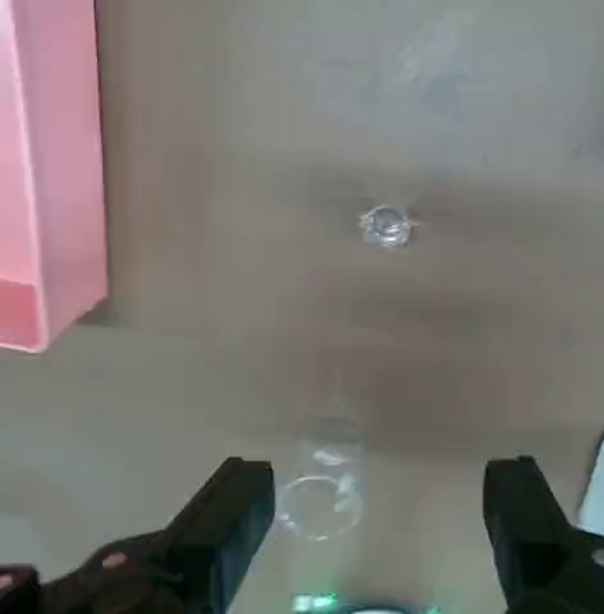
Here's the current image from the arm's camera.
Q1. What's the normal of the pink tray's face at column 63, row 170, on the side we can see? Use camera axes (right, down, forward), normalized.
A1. [0.99, 0.15, -0.09]

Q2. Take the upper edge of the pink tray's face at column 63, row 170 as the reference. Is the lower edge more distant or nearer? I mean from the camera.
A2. More distant.

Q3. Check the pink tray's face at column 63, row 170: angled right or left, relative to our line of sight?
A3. Right.

